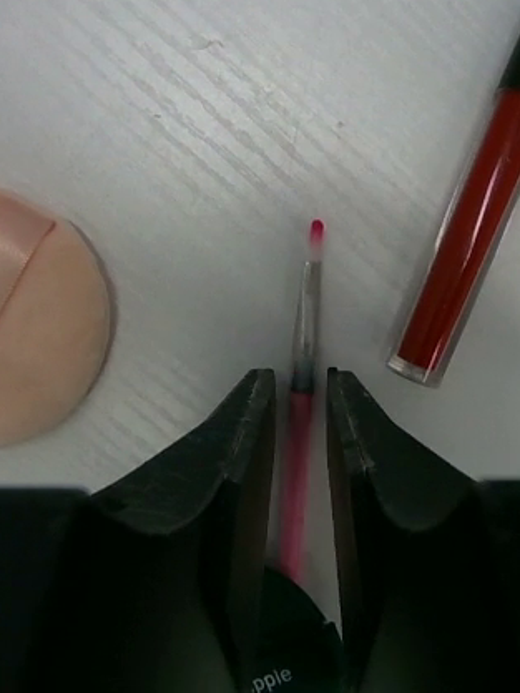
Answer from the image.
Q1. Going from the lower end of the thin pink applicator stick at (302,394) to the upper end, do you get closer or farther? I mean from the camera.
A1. Closer

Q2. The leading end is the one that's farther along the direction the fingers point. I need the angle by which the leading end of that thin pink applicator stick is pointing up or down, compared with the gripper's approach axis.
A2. Up by 45 deg

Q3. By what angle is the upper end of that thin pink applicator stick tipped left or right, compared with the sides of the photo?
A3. Right by 4 deg

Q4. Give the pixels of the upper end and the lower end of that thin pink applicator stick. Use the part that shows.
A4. (315,219) and (288,581)

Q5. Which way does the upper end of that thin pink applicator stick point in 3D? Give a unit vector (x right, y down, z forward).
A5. (0.07, -0.99, -0.16)

